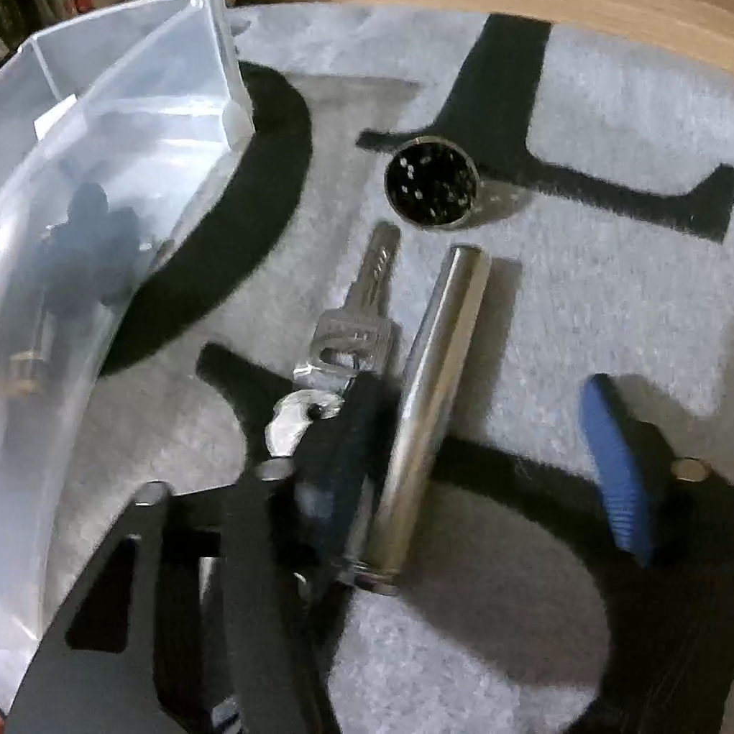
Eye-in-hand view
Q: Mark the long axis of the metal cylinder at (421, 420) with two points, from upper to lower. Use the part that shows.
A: (470, 245) and (376, 591)
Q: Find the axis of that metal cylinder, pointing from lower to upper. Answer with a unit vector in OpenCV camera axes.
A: (0.32, -0.89, 0.32)
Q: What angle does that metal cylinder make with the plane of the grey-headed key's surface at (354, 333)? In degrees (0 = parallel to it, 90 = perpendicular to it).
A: 6 deg
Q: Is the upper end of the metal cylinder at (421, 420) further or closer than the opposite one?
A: further
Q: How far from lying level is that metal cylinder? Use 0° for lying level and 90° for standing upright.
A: 1 deg
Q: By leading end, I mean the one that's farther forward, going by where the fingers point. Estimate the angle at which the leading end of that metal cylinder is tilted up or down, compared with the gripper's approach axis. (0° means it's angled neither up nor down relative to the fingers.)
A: 40 deg up
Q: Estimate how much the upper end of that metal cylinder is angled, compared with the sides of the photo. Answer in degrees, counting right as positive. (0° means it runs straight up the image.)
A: 15
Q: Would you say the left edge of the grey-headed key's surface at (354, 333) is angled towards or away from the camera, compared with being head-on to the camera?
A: away from the camera
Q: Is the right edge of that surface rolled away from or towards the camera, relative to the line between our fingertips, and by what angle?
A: 3 deg away from the camera
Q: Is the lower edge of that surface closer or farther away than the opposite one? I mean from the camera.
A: closer
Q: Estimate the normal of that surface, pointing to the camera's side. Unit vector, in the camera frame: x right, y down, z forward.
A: (-0.16, -0.48, -0.86)
